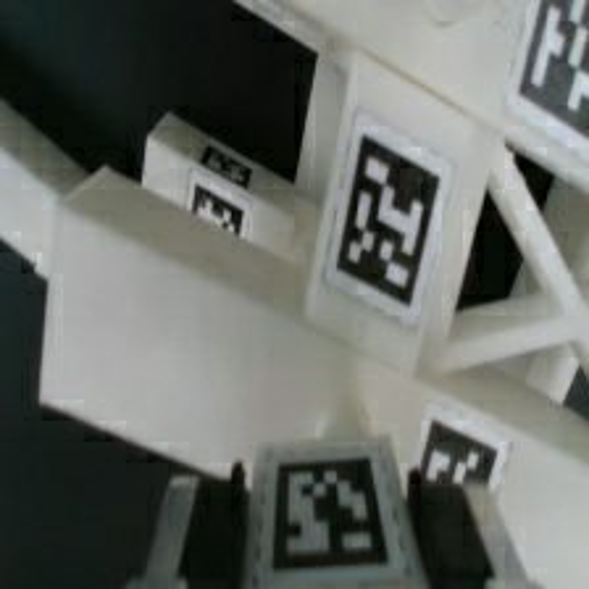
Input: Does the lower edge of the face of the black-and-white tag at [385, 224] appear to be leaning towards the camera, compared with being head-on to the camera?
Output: no
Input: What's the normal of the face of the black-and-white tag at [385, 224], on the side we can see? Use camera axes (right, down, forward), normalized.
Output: [0.01, 0.31, -0.95]
